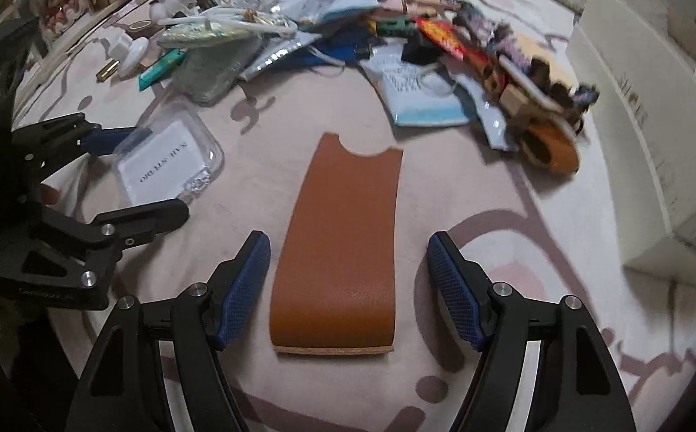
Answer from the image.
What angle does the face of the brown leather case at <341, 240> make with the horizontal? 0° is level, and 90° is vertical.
8 deg

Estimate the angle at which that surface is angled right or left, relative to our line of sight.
left by 1 deg

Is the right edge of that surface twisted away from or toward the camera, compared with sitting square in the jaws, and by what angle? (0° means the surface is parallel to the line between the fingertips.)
0 deg

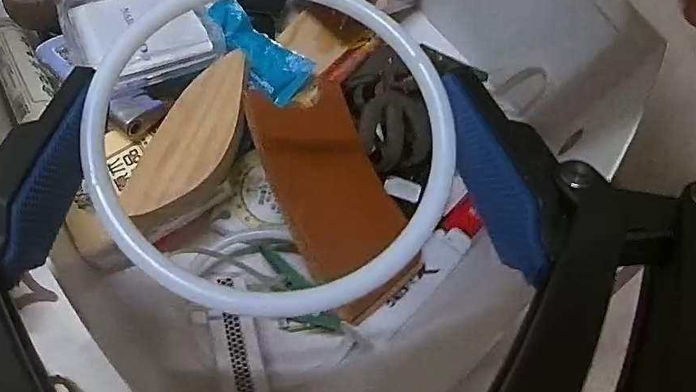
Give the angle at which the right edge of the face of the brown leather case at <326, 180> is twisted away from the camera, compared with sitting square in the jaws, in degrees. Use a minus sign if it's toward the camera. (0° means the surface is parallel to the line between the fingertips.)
16

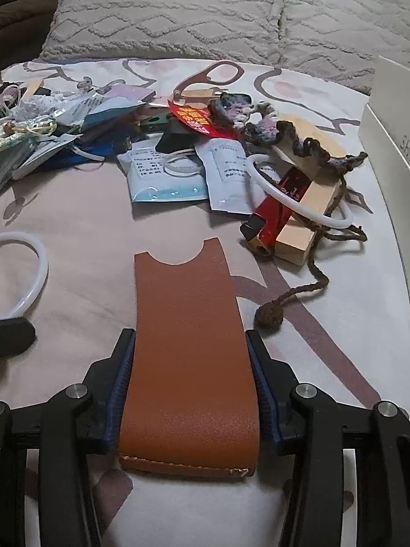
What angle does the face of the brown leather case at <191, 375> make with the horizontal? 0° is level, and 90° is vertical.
13 deg

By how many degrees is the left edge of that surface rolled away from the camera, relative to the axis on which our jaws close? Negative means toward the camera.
1

